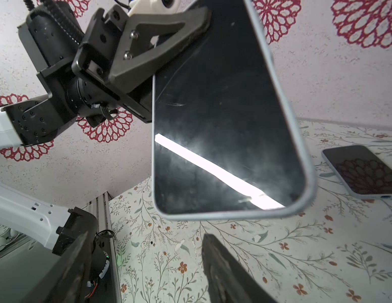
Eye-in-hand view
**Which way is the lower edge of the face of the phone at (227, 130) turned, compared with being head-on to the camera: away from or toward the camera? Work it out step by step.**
Normal (right, down, forward): x=-0.48, y=-0.33, z=-0.81
Result: Toward

